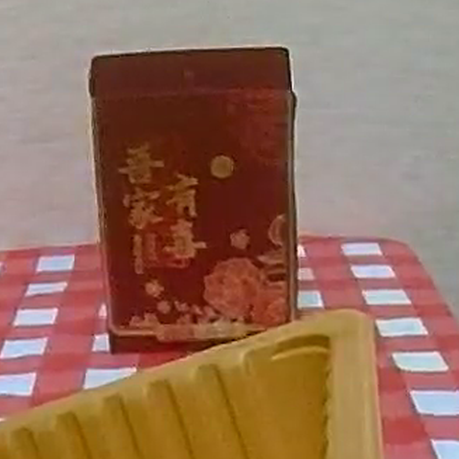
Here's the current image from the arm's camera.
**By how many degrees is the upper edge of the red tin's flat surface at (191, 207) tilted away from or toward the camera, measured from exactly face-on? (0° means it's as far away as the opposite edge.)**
toward by 14 deg

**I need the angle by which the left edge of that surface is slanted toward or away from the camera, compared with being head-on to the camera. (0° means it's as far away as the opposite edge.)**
away by 6 deg

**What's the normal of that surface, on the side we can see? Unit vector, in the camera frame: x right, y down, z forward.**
[-0.07, 0.26, -0.96]

